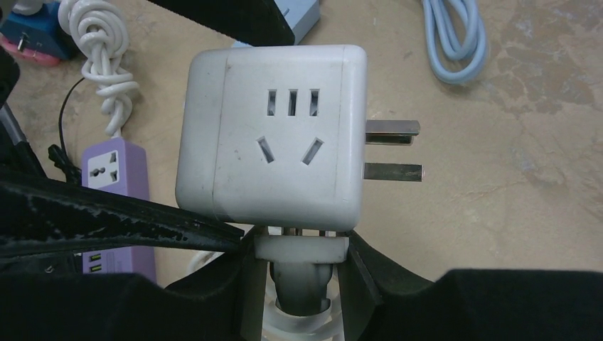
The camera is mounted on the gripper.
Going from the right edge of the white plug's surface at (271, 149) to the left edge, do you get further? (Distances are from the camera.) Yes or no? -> yes
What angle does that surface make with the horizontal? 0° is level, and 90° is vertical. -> 13 deg
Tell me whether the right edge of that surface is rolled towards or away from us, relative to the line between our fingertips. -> towards
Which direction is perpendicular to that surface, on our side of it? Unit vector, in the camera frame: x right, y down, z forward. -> (-0.19, -0.06, -0.98)
